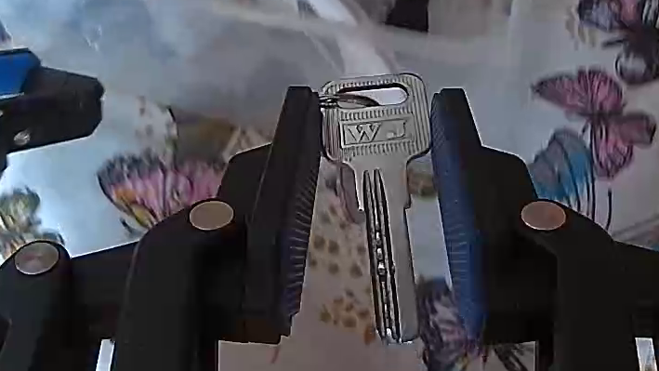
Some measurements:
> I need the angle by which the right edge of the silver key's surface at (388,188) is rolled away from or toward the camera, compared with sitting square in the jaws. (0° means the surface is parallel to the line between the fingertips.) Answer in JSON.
{"direction": "toward", "degrees": 1}
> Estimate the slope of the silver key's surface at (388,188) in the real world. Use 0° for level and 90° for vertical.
14°
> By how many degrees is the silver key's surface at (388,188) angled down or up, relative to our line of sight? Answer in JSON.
{"direction": "up", "degrees": 17}
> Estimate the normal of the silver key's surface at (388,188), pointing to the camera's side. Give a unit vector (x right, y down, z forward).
(-0.07, -0.31, -0.95)
